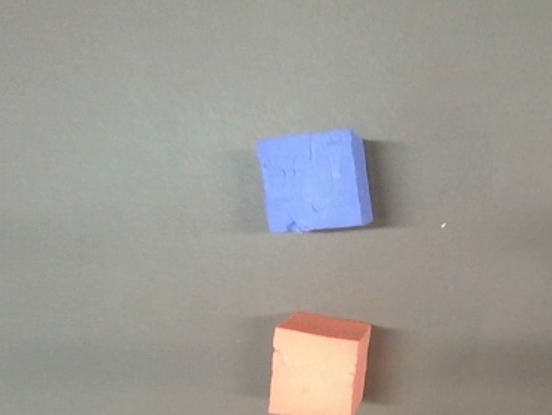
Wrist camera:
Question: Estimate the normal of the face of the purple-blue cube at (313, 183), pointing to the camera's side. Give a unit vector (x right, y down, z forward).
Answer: (-0.28, 0.05, -0.96)

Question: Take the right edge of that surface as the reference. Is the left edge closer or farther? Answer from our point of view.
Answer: farther

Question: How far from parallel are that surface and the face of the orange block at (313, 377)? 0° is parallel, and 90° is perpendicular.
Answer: 1 deg

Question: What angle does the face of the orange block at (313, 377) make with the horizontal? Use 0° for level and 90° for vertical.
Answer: 1 deg

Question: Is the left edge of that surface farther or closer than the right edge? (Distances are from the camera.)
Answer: farther

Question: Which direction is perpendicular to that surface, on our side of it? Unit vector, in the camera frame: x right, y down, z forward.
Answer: (-0.27, 0.05, -0.96)

